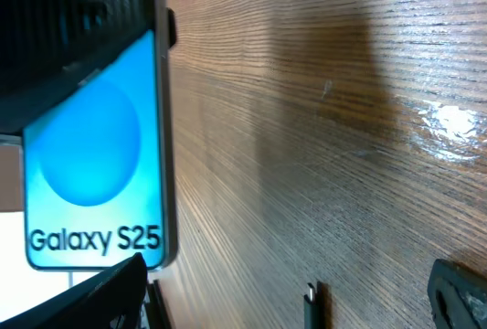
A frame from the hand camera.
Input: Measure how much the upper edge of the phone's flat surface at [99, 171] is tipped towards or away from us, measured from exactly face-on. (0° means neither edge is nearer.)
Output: 2 degrees towards
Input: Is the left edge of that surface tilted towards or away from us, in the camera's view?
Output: away
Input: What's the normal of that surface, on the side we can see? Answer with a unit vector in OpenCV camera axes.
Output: x=-0.34, y=0.00, z=-0.94
